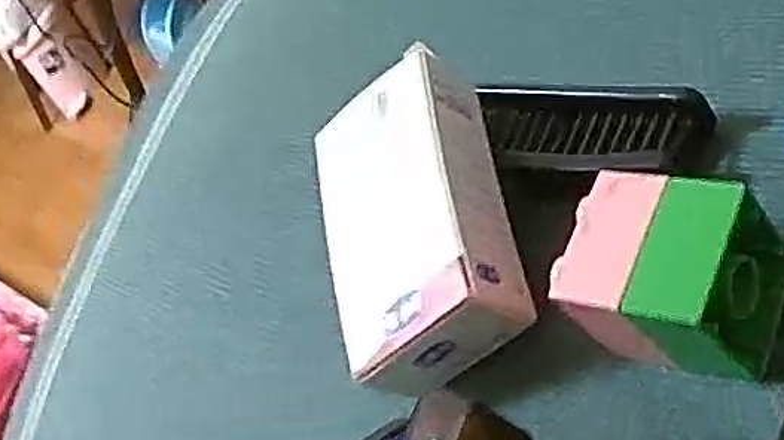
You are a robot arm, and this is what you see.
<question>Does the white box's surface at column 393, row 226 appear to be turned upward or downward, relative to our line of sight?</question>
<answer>up</answer>
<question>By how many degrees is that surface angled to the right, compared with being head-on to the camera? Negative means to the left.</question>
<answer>-49</answer>
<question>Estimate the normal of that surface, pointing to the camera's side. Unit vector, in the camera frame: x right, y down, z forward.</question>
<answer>[-0.73, -0.26, -0.63]</answer>
